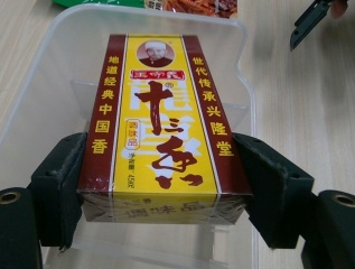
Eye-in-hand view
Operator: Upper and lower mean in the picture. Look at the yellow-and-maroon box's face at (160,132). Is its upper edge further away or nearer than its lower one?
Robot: further away
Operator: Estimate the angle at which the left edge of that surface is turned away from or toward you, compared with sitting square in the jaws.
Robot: toward me by 1°
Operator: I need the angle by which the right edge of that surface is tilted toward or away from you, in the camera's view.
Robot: away from me by 6°
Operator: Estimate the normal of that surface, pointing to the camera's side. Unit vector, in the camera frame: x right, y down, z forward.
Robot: x=0.13, y=-0.65, z=-0.74
